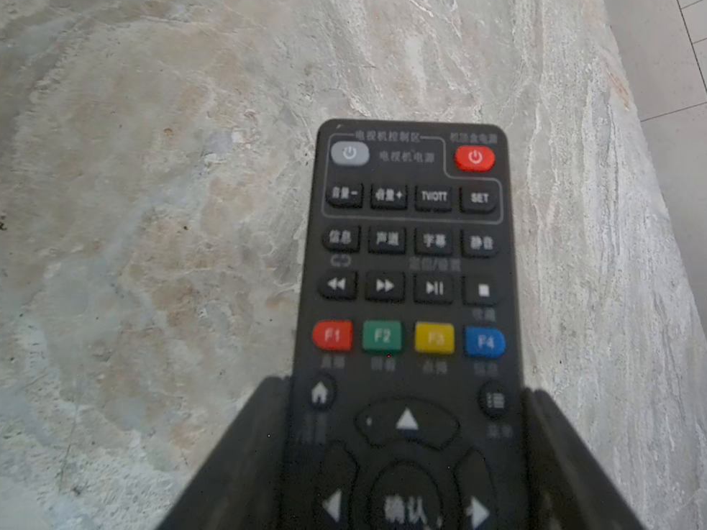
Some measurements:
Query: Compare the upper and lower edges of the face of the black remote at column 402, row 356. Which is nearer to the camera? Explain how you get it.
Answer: Normal (right, down, forward): x=0.00, y=-0.35, z=-0.94
Result: lower
